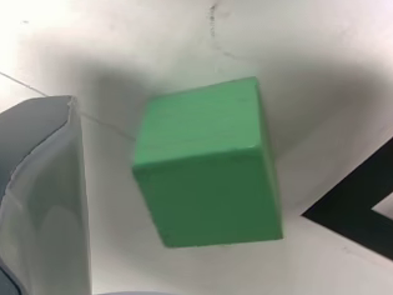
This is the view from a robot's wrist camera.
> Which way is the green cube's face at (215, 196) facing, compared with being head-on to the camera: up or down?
Down
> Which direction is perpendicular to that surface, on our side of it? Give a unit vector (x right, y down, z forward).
[-0.06, 0.60, -0.79]
